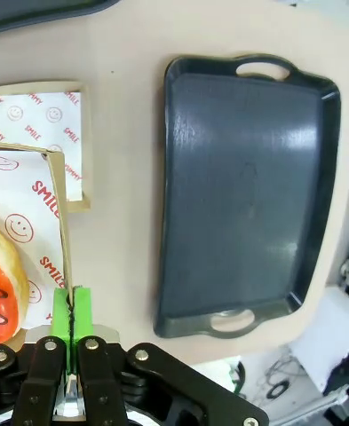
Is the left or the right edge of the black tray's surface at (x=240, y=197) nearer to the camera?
Left.
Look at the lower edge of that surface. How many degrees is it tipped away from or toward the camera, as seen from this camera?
21° away.
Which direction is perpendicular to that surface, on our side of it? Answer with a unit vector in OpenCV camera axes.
x=0.33, y=0.35, z=-0.88
